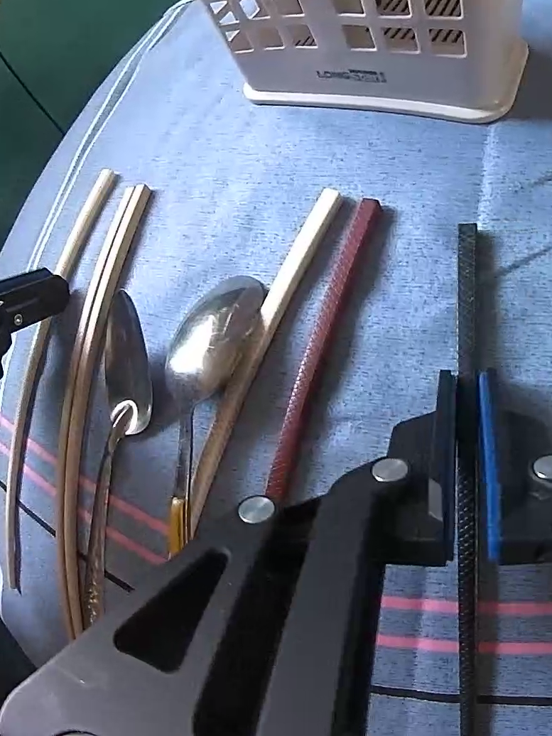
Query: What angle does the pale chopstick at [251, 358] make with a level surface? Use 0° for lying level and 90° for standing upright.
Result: 1°
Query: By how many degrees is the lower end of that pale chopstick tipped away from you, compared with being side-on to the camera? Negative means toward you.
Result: 0
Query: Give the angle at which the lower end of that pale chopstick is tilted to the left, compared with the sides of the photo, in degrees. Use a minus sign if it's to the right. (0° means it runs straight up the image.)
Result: 24
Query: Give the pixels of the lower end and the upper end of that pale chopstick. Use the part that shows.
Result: [186, 530] and [336, 191]
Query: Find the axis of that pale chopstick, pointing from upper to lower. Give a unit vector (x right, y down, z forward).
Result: x=-0.42, y=0.91, z=-0.01
